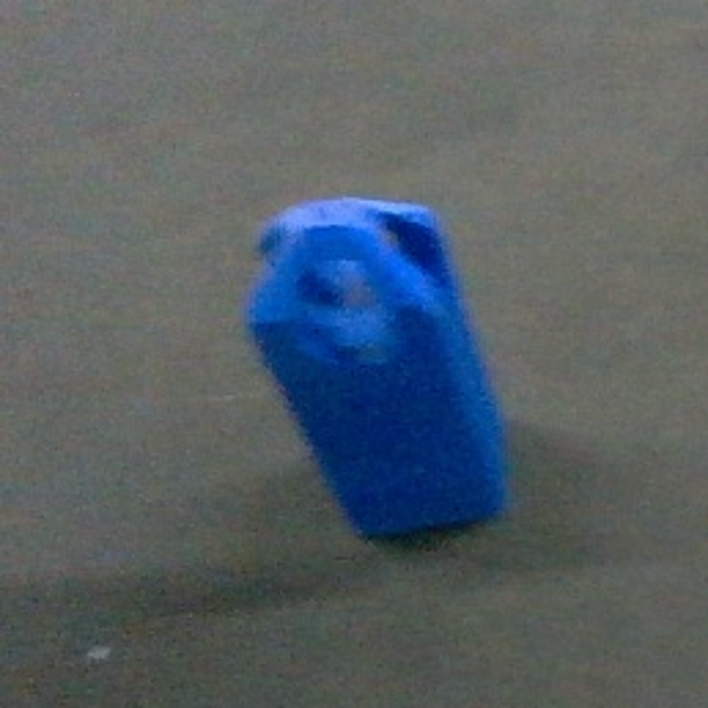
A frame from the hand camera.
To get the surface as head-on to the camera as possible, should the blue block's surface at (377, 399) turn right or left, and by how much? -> 0 degrees
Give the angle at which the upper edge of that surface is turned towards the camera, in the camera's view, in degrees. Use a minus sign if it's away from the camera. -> 36
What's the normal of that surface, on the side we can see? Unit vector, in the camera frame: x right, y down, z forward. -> (-0.02, 0.56, -0.83)
